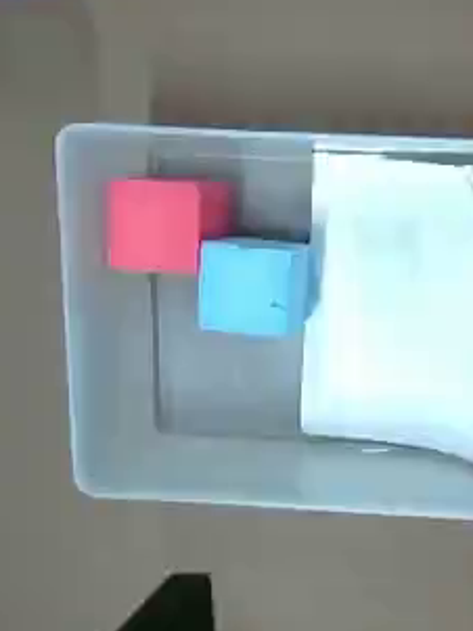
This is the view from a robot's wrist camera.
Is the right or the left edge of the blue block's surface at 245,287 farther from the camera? left
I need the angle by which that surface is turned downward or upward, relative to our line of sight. 7° down
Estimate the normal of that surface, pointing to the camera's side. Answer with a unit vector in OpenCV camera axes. (-0.30, 0.15, -0.94)
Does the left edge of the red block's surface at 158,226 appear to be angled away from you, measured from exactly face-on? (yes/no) yes
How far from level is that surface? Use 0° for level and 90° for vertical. 1°
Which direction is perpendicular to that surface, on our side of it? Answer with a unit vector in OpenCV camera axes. (-0.32, 0.18, -0.93)
